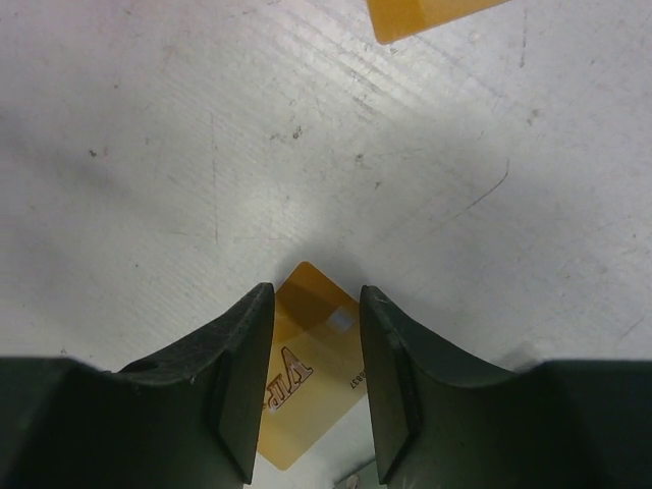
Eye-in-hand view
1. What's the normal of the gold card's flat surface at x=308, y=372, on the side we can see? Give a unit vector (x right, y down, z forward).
x=-0.17, y=0.24, z=-0.95
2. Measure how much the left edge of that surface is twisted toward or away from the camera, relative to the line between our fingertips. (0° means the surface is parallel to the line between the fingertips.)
11 degrees away from the camera
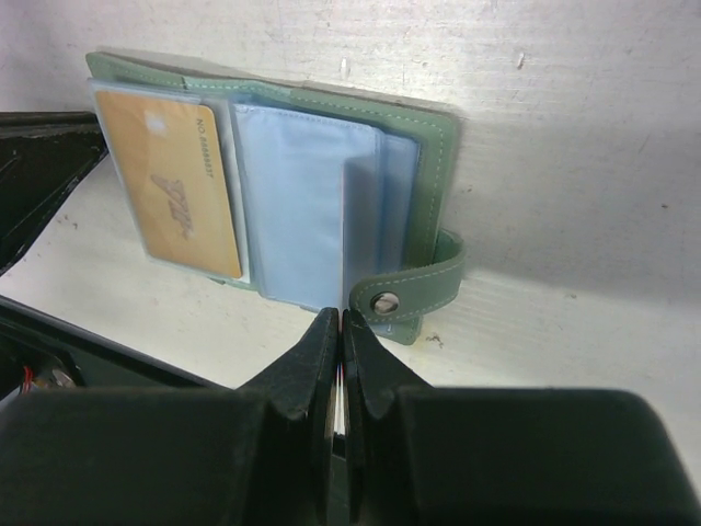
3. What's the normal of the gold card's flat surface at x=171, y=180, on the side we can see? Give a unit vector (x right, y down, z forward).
x=-0.36, y=0.58, z=-0.73
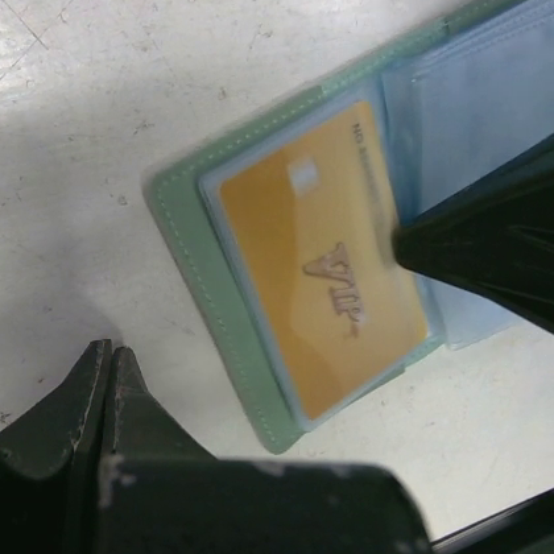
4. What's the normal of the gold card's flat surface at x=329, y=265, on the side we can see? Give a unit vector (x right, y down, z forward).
x=0.50, y=0.22, z=-0.84
